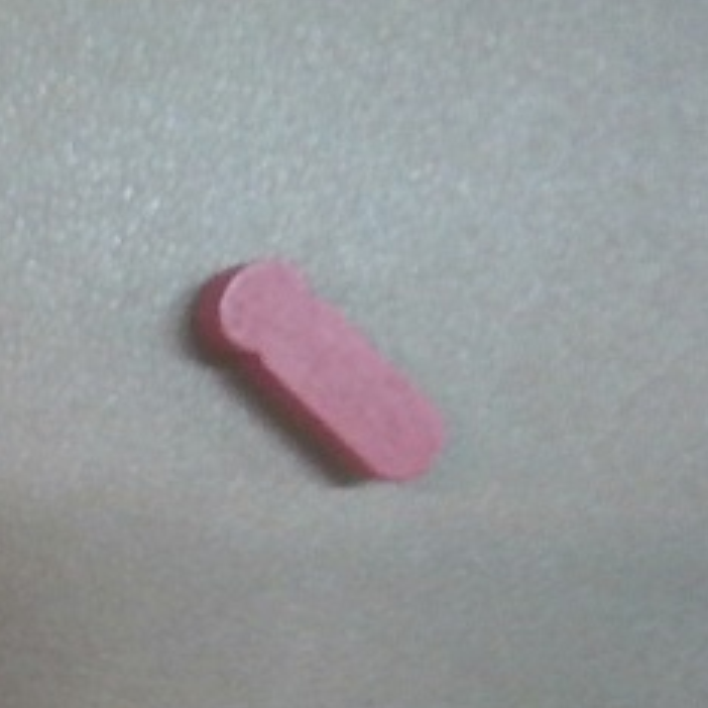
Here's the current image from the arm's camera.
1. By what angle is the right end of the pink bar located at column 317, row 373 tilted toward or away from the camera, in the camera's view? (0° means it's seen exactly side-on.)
away by 19 degrees
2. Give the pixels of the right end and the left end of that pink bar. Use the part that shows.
column 426, row 472 and column 211, row 277
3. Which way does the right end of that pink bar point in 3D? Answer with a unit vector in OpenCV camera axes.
x=0.67, y=0.66, z=0.33
